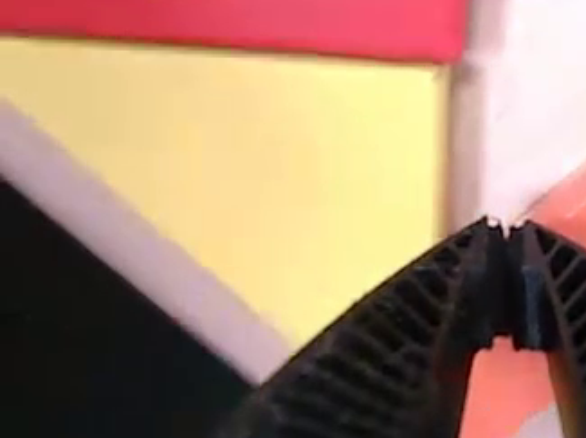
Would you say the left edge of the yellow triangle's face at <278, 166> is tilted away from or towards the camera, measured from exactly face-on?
Away.
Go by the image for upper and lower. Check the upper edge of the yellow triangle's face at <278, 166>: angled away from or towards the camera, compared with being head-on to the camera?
Towards.
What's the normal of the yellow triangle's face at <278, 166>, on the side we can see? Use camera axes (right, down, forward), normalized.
(-0.32, 0.42, -0.85)
